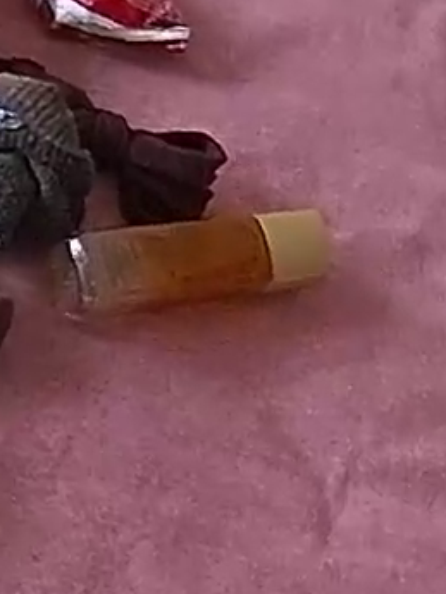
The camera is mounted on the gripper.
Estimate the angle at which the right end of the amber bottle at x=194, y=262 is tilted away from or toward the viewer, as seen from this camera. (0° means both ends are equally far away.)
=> Away by 35 degrees.
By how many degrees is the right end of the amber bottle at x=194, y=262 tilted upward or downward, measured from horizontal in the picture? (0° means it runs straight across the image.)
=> Up by 8 degrees.
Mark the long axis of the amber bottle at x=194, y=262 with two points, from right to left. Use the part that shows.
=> x=330, y=243 and x=57, y=281
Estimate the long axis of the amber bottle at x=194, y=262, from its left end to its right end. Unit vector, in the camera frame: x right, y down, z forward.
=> x=0.80, y=-0.12, z=0.58
